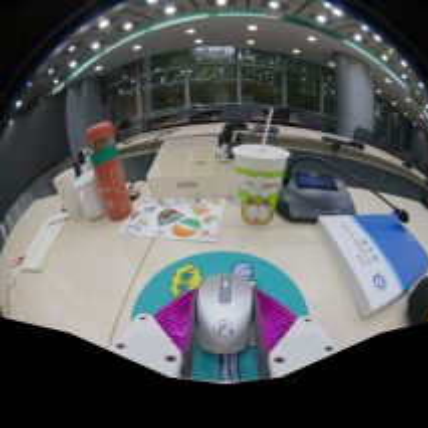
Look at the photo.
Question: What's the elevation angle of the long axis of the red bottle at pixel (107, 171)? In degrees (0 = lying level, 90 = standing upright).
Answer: 88°

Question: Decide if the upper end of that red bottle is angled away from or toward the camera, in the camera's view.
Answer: Toward

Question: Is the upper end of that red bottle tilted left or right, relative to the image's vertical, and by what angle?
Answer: 14° left

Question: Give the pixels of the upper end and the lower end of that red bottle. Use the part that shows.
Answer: (99, 123) and (123, 218)

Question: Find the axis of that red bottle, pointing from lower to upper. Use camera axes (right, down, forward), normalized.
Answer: x=-0.08, y=-0.85, z=-0.53

